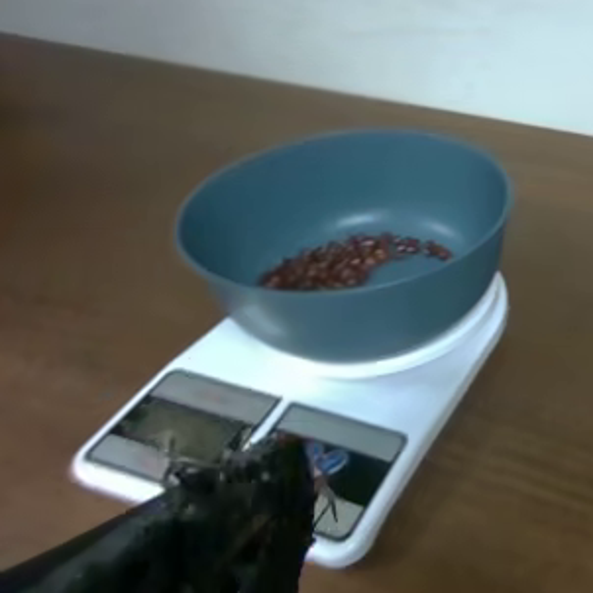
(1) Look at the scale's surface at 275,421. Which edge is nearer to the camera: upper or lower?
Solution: Lower.
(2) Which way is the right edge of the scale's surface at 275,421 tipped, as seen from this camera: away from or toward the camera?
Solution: Toward.
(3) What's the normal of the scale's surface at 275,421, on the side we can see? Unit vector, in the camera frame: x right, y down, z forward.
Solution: x=-0.28, y=-0.71, z=-0.64
